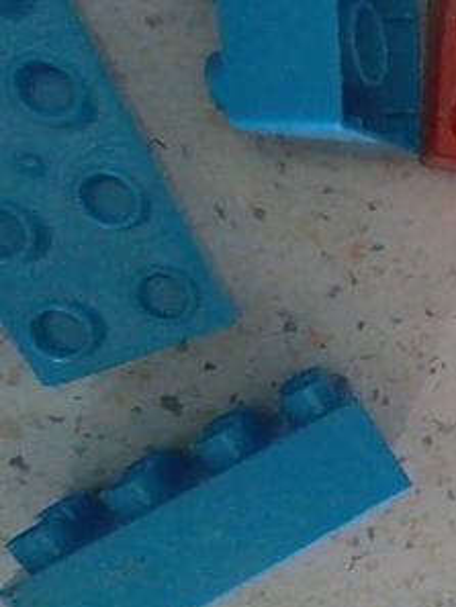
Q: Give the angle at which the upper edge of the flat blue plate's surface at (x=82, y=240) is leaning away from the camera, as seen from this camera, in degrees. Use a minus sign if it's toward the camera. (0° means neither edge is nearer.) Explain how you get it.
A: Normal (right, down, forward): [-0.04, 0.06, -1.00]
Result: 0
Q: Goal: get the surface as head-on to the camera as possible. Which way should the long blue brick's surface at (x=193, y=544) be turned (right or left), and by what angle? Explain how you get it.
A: Normal (right, down, forward): [-0.09, 0.01, -1.00]
Result: turn it right by 7 degrees
